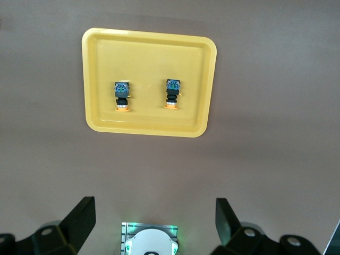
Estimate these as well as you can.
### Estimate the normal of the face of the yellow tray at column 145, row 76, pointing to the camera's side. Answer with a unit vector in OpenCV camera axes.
[0.02, 0.31, -0.95]

